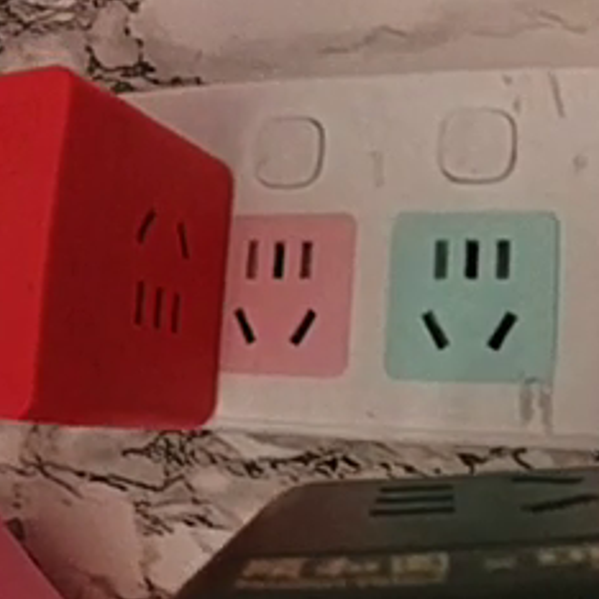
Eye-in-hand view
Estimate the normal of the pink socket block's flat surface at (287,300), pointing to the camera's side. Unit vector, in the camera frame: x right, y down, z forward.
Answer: [-0.39, -0.14, -0.91]
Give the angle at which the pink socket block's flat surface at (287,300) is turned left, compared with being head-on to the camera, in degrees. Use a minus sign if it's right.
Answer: 24
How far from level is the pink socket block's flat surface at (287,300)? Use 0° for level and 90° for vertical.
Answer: 0°
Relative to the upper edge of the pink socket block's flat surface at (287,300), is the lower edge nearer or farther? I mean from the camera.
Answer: nearer
